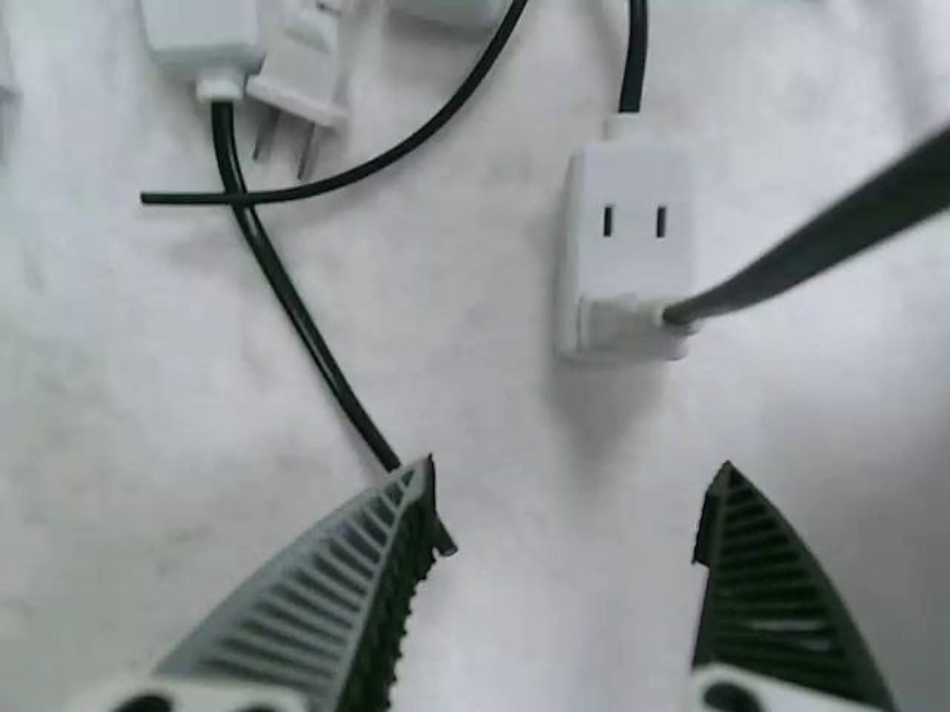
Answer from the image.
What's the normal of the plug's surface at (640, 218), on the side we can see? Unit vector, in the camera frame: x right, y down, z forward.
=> [-0.08, -0.02, -1.00]
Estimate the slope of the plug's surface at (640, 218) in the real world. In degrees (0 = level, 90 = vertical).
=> 4°.
